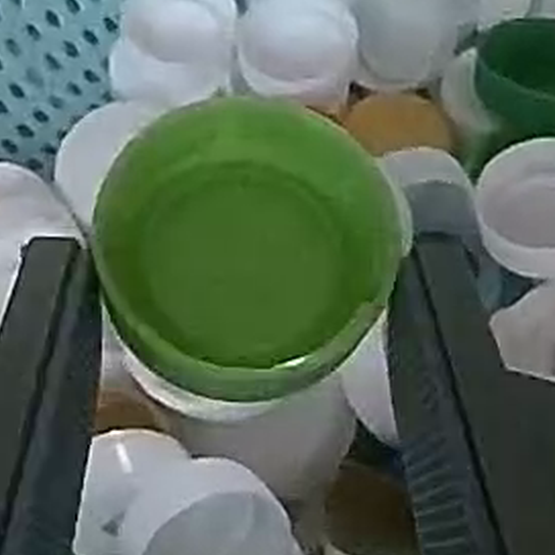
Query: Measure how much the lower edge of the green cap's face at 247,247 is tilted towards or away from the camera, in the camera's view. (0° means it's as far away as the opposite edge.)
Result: 7° towards
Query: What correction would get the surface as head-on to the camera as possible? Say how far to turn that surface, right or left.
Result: turn it 2° right
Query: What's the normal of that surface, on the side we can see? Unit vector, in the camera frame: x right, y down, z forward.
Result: [0.00, -0.11, -0.99]
